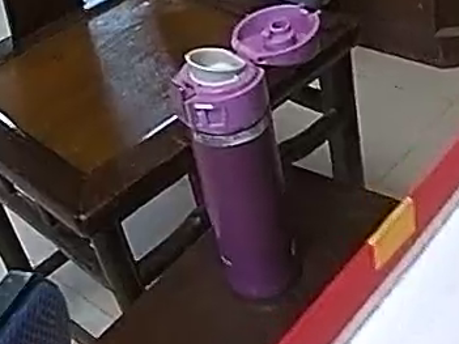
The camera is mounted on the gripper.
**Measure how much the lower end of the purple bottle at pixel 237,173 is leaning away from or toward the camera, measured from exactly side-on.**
away from the camera by 39°

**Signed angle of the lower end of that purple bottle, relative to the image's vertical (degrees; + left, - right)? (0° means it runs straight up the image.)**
-12

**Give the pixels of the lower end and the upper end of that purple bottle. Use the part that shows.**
266,299 and 211,46

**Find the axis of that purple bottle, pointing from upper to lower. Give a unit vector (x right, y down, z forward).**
x=0.17, y=0.77, z=0.61

